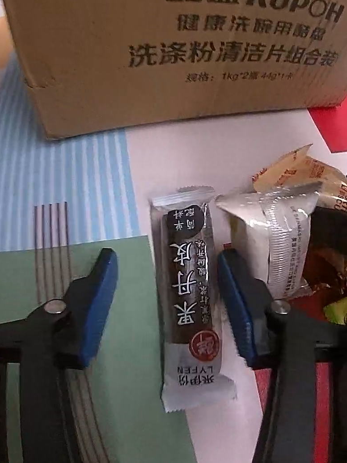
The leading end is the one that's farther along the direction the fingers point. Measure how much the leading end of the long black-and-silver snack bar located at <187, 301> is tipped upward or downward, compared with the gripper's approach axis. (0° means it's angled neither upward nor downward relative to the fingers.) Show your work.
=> Ends: upper <177, 190>; lower <195, 410>
Axis, lower to upper (right, down, forward): x=-0.08, y=-0.95, z=0.30
Fingers: x=-0.03, y=-0.42, z=0.91
Result: Up by 47 degrees
